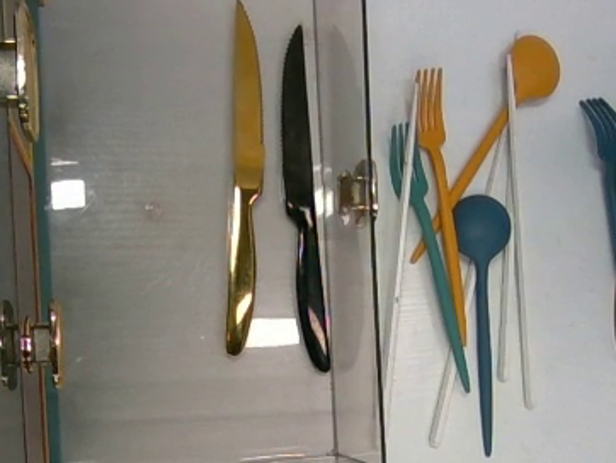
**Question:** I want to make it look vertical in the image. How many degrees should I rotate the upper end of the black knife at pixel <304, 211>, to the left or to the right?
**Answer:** turn it right by 5 degrees

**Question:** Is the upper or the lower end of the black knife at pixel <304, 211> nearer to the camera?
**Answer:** lower

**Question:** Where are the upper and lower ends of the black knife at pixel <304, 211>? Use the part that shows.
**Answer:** <286, 28> and <319, 372>

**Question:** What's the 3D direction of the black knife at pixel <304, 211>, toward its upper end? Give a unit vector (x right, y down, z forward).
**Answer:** [-0.11, -0.98, 0.18]

